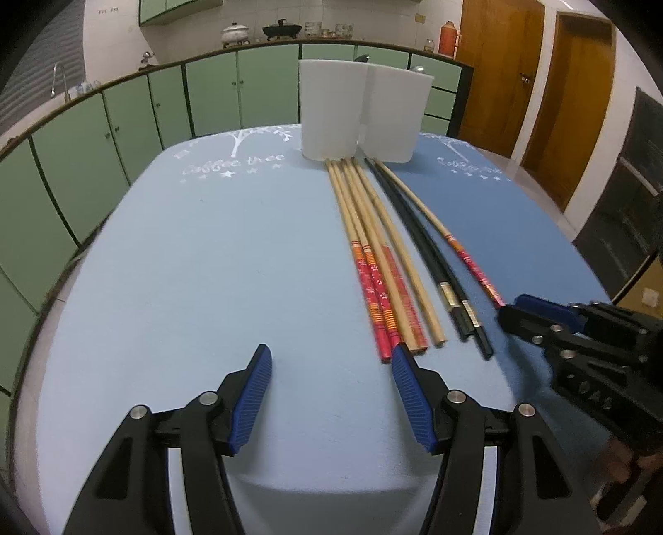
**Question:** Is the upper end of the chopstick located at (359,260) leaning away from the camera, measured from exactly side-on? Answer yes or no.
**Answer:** yes

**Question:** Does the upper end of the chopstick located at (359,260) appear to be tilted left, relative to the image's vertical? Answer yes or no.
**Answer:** yes

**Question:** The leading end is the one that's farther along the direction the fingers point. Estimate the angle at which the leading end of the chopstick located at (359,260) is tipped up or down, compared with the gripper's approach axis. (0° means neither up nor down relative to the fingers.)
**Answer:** up by 36°

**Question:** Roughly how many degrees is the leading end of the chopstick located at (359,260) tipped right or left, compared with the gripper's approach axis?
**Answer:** left by 10°

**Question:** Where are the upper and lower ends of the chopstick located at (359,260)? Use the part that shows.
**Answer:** (327,159) and (388,361)

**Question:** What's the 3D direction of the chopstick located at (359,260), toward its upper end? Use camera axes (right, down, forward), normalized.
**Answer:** [-0.15, -0.74, 0.66]

